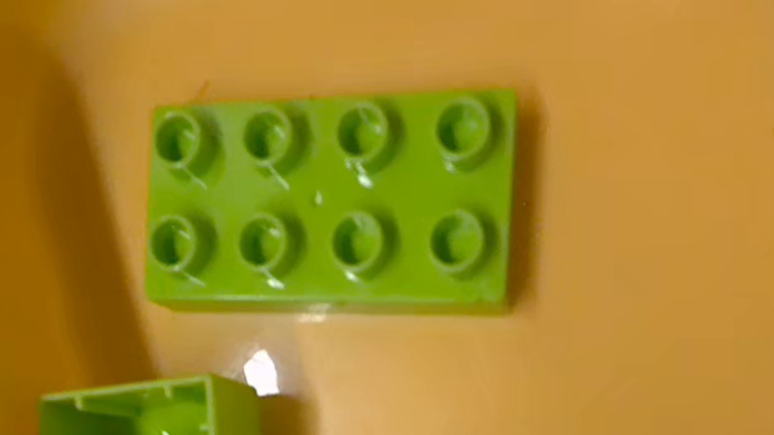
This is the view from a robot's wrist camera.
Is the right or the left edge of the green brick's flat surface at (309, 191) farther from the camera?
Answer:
Left.
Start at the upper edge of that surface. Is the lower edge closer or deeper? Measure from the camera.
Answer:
Closer.
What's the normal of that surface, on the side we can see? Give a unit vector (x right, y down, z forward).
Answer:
[-0.19, -0.19, -0.96]
